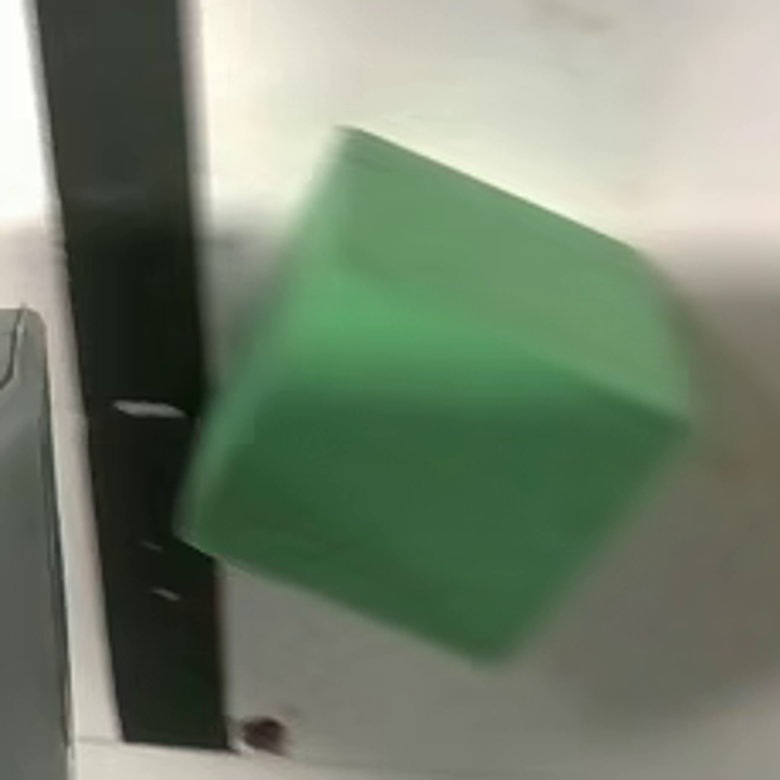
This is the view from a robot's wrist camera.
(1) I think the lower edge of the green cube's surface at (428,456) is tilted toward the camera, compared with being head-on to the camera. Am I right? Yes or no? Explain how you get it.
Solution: Normal (right, down, forward): x=0.01, y=0.50, z=-0.87
Result: No
